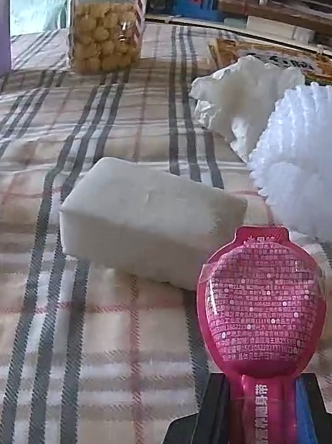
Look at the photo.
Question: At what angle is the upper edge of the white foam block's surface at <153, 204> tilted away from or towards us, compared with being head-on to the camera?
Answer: 51° away

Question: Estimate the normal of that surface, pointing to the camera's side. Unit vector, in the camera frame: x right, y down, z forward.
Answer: (0.14, -0.74, -0.65)

